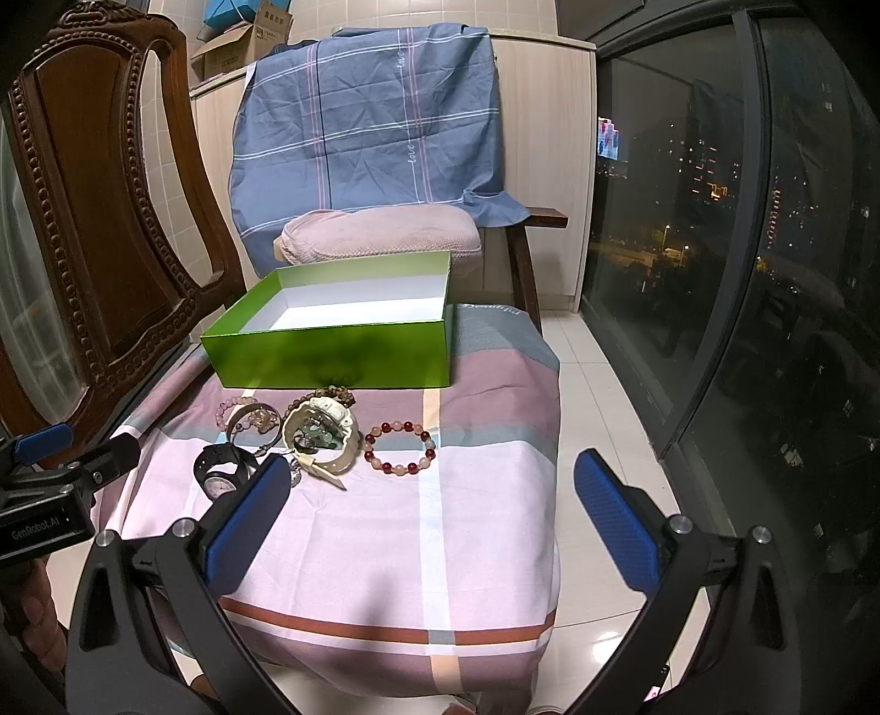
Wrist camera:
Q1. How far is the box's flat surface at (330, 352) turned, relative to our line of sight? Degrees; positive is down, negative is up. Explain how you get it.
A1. Normal (right, down, forward): x=-0.06, y=0.58, z=-0.81
Result: 37

